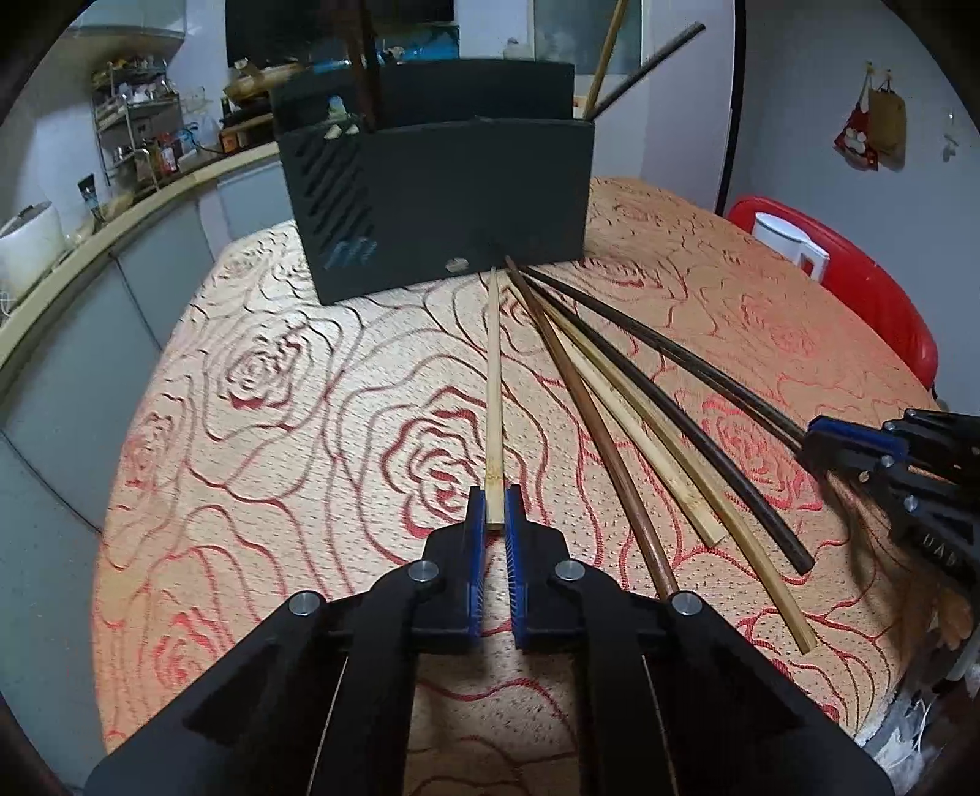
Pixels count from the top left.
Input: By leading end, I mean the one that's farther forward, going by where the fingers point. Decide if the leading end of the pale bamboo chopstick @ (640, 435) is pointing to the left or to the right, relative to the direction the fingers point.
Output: Left.
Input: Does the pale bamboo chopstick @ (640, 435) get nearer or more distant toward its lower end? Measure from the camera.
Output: Nearer.
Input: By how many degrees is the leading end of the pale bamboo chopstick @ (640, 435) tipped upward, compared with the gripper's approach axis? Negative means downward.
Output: 29
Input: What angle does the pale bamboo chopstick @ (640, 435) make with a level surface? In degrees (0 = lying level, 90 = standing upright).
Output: 2°.
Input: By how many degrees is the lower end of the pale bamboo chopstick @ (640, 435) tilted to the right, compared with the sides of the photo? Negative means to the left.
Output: 38
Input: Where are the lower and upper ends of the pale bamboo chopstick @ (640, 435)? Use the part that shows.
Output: (719, 542) and (554, 332)
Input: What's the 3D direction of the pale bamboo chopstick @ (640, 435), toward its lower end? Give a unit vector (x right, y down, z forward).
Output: [0.35, 0.64, -0.68]
